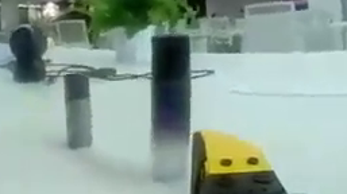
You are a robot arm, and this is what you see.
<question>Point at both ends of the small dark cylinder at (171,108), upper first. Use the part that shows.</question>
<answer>(172,35) and (166,181)</answer>
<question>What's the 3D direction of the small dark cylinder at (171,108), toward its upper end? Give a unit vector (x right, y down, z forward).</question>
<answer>x=0.01, y=-0.97, z=-0.23</answer>
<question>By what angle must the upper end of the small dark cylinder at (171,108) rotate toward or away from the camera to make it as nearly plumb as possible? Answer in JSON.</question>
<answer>{"turn": "toward", "degrees": 1}</answer>
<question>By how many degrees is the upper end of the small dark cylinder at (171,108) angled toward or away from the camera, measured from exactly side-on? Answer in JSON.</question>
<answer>{"direction": "toward", "degrees": 17}</answer>
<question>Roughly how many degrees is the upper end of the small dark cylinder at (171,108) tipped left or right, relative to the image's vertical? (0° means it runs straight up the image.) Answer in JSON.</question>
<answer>{"direction": "right", "degrees": 2}</answer>
